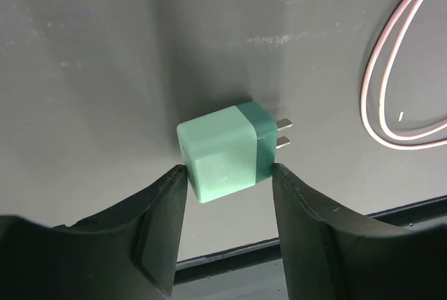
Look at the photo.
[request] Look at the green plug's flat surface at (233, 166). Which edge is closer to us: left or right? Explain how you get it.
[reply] Normal (right, down, forward): [0.32, 0.61, -0.73]
Result: left
